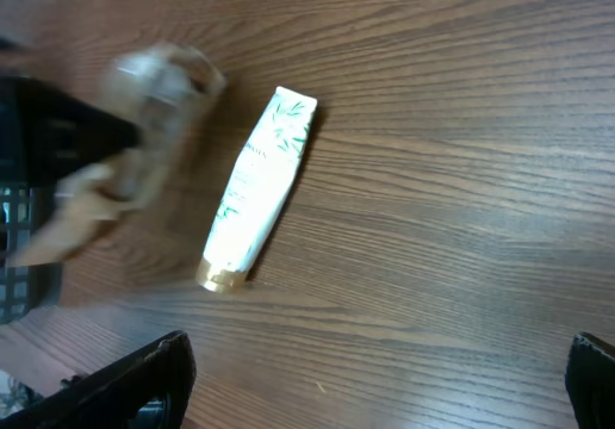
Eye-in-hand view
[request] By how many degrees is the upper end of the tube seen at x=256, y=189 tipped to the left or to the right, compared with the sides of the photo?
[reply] 22 deg to the right
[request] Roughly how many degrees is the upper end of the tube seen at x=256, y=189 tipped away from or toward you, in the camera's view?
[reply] 6 deg toward me
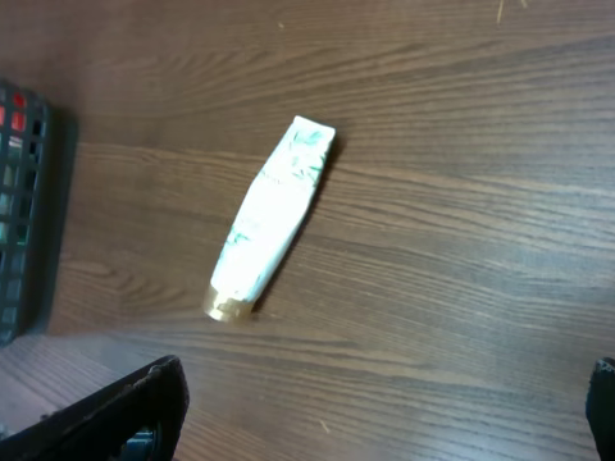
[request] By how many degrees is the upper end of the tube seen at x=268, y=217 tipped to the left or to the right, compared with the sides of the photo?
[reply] 27 deg to the right
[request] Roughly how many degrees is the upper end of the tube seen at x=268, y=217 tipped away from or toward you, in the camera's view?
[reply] 4 deg toward me
